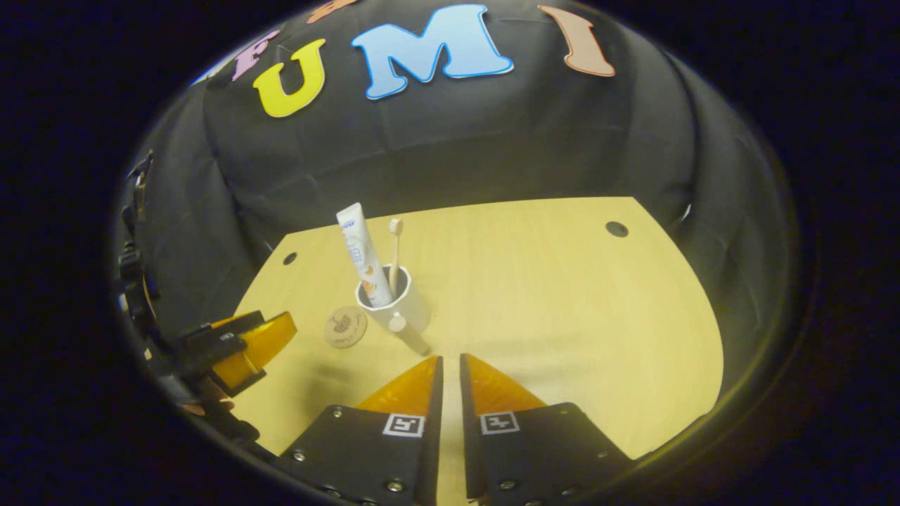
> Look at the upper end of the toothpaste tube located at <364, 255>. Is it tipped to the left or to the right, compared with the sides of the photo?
left
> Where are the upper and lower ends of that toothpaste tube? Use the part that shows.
<347, 205> and <384, 305>
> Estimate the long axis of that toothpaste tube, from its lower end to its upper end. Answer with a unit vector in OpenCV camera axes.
(-0.29, -0.95, -0.12)
